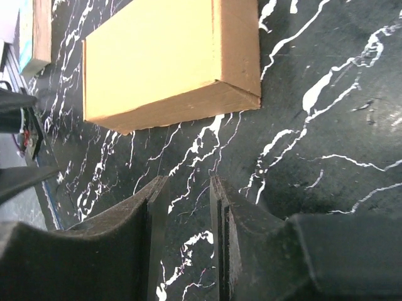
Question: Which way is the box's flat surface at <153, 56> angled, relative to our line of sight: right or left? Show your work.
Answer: Normal (right, down, forward): x=-0.65, y=-0.02, z=-0.76
Result: Left

